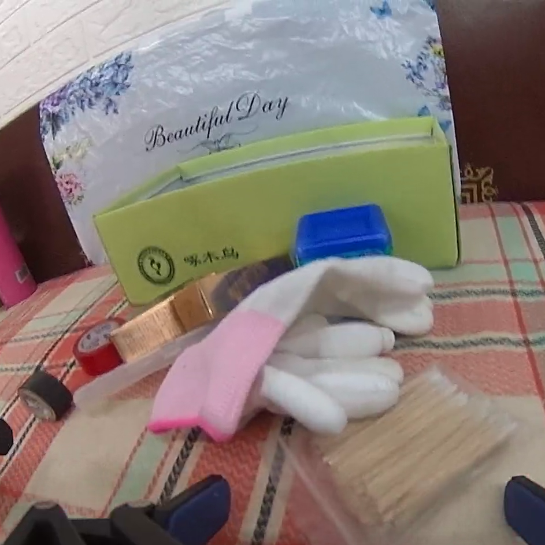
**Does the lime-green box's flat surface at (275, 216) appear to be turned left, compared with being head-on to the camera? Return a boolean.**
true

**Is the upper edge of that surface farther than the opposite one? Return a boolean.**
false

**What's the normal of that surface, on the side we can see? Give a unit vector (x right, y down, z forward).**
[-0.26, 0.49, -0.83]

